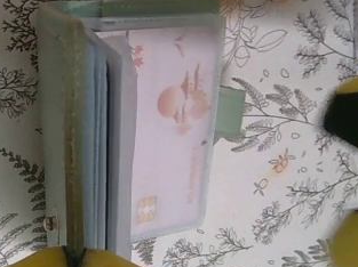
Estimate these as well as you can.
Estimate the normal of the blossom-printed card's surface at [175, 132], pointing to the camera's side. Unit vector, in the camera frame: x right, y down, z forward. [0.58, 0.36, -0.73]
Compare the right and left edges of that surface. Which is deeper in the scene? right
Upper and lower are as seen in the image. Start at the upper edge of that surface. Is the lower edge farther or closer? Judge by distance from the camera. farther
